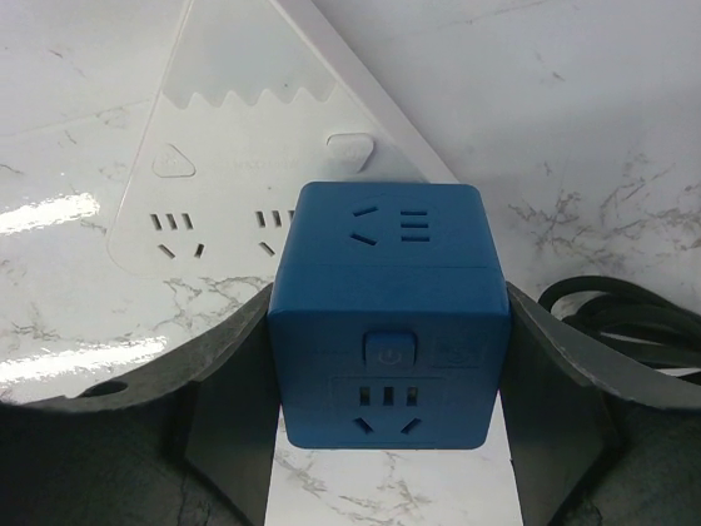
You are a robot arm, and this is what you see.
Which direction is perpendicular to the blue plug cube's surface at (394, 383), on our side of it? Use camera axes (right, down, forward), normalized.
(-0.05, 0.62, -0.79)
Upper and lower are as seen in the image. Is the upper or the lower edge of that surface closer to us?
Upper
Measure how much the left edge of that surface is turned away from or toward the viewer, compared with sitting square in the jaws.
Toward by 1 deg
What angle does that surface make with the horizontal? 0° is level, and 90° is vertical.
12 deg
